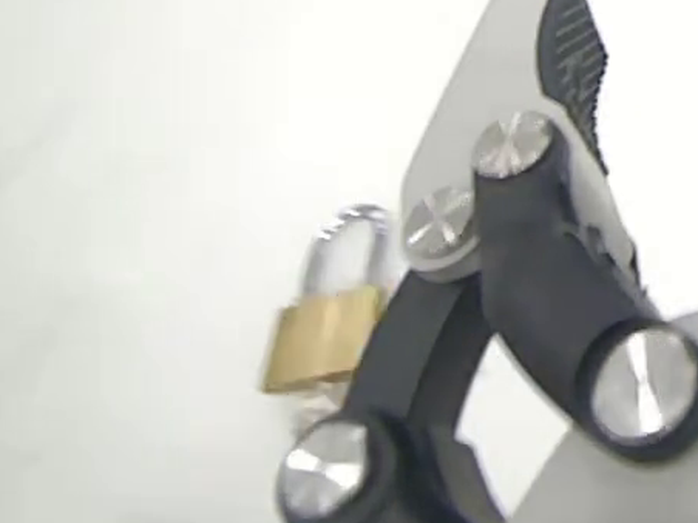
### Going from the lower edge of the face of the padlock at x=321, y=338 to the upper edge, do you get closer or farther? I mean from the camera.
Farther

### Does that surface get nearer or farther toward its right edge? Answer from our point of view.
Nearer

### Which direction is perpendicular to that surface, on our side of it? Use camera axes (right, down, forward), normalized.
x=-0.63, y=-0.34, z=-0.70

